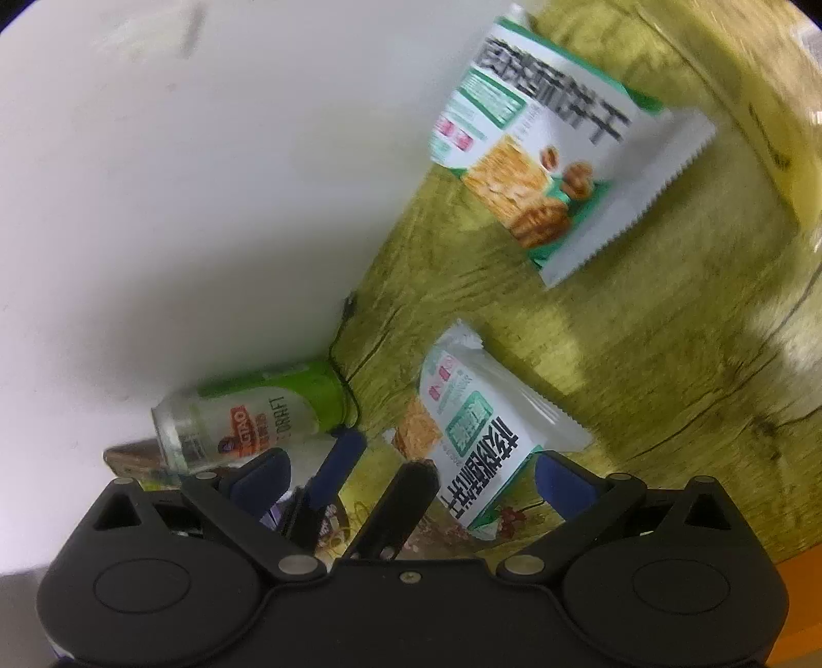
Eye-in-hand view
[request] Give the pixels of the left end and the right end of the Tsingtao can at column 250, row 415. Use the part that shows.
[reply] column 159, row 443 and column 343, row 387
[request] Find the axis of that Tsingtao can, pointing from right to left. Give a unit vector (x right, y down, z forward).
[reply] (-0.76, 0.18, -0.63)
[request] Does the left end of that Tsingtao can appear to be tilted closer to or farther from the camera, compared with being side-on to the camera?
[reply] closer
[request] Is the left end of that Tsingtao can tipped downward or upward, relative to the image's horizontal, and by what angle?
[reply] 17 degrees down
